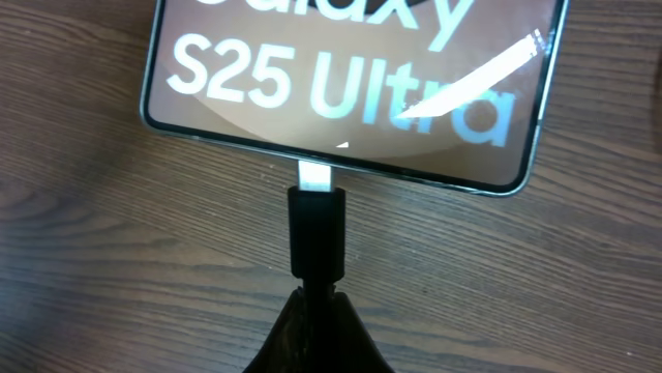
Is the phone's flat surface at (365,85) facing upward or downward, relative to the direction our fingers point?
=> up
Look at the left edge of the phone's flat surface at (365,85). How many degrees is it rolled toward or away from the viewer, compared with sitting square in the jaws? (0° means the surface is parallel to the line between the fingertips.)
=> 8° away
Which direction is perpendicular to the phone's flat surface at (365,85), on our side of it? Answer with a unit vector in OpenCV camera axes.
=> (-0.13, 0.03, -0.99)
